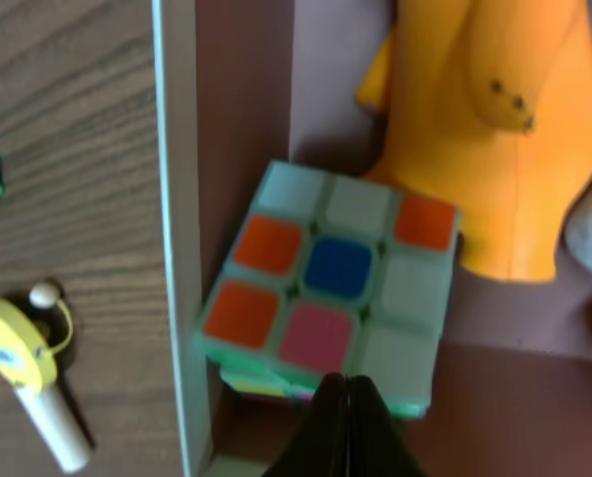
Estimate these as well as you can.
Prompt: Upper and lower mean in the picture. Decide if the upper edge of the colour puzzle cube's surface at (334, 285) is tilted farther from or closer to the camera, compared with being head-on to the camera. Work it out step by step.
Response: Normal (right, down, forward): x=-0.09, y=-0.39, z=-0.92
Result: Farther from the camera.

